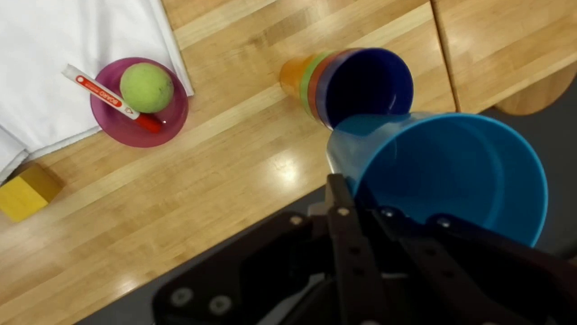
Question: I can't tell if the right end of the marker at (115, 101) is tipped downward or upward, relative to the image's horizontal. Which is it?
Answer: Down.

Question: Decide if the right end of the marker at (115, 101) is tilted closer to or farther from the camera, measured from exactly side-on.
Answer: Farther.

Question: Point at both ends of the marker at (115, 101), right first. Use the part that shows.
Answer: (159, 131) and (64, 68)

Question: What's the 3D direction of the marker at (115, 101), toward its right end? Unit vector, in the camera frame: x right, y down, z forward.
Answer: [0.50, 0.45, 0.74]

